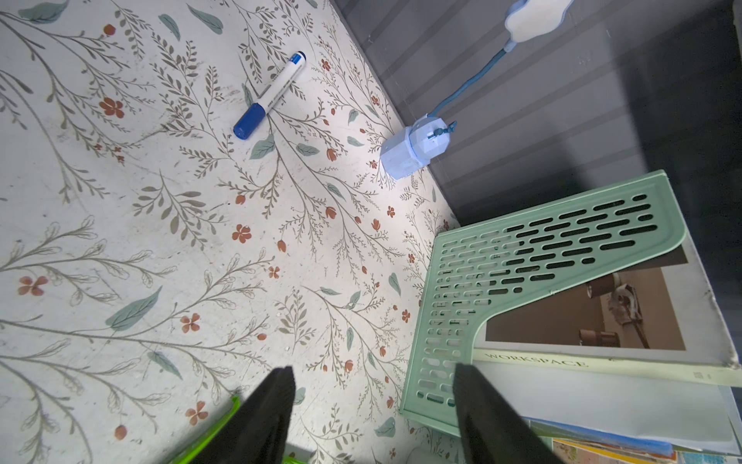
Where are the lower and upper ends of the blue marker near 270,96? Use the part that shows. 237,136 and 304,54
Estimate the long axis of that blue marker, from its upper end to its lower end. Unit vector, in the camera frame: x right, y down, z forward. x=-0.30, y=0.82, z=-0.49
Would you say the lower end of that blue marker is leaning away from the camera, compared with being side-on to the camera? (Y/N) N
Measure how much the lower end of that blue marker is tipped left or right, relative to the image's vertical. 39° left
